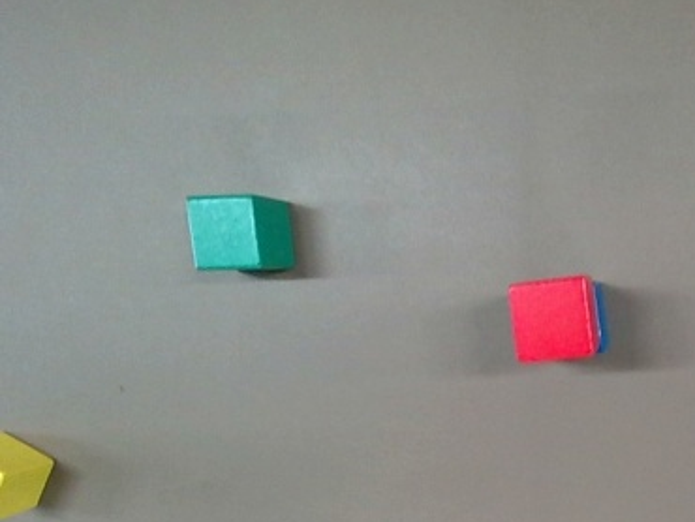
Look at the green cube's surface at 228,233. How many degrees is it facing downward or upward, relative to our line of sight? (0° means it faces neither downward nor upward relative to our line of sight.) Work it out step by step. Normal (right, down, forward): x=-0.40, y=-0.01, z=-0.92
Result: 2° up
